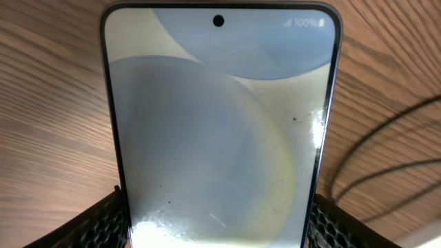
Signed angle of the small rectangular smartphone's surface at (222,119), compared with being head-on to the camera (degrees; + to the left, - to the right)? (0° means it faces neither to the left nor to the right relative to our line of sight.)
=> 1
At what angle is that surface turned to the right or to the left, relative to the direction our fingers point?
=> 1° left
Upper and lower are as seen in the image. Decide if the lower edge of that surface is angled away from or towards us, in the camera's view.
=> Away
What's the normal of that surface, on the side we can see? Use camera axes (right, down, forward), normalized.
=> x=-0.02, y=0.32, z=-0.95
